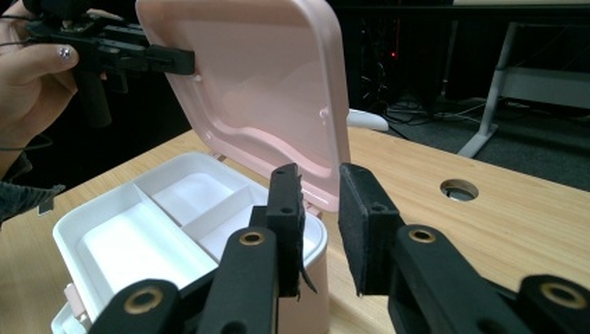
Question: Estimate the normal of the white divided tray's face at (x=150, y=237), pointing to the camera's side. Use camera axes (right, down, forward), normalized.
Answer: x=-0.12, y=-0.80, z=-0.59

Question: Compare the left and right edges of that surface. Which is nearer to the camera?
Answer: right

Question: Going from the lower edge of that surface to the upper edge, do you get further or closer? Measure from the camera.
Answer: further

